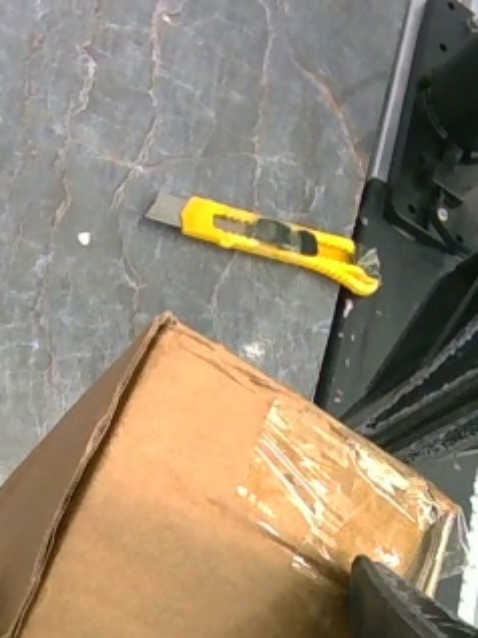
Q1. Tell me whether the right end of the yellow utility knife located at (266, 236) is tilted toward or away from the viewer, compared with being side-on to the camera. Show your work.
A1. Ends: right (383, 273); left (149, 201)
Axis, left to right (right, down, forward): x=0.87, y=0.23, z=0.43
Result: Away from the viewer

